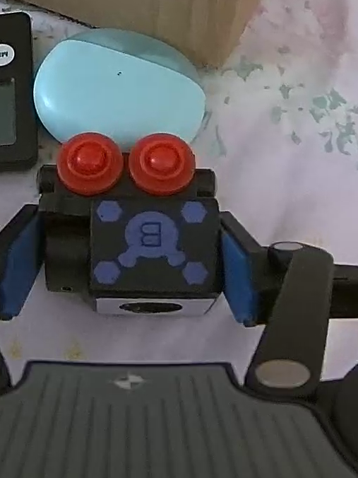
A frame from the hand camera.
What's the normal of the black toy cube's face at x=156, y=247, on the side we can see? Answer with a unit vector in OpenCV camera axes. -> x=0.10, y=-0.25, z=-0.96
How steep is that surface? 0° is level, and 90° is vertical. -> 6 degrees
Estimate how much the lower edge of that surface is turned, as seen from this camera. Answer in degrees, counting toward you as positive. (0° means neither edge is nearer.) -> 14
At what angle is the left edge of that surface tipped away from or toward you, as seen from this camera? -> 3 degrees toward me
